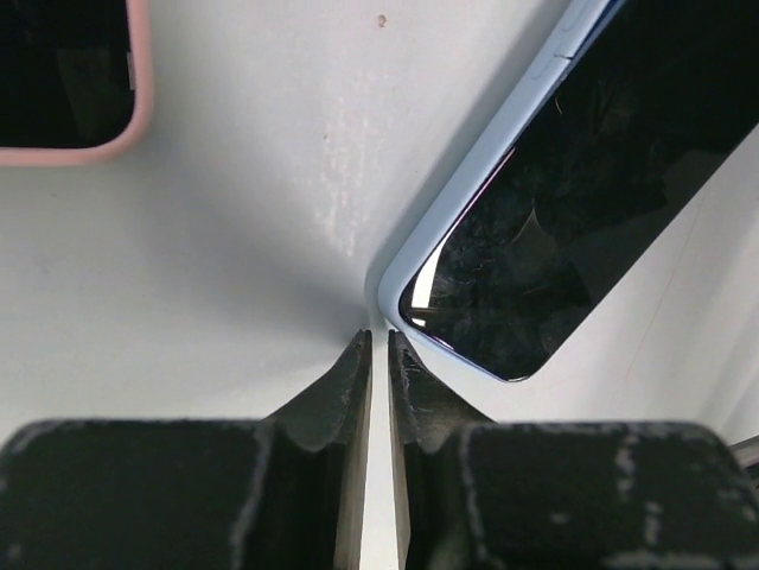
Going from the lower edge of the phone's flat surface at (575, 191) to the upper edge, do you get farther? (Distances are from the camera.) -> No
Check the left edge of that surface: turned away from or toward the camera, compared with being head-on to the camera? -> Toward
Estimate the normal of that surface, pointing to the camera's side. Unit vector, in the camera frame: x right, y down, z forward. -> x=0.35, y=0.44, z=-0.83
